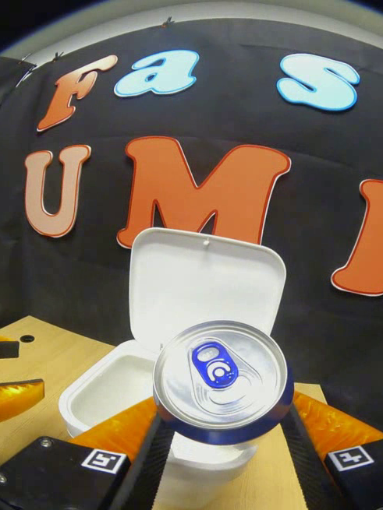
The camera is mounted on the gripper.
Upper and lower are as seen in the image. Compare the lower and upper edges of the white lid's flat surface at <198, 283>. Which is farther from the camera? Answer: Lower
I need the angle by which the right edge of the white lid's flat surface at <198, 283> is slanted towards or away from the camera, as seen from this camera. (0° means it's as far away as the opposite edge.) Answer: 15 degrees towards
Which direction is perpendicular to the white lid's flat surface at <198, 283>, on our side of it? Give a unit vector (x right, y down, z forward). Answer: (-0.27, 0.22, -0.94)
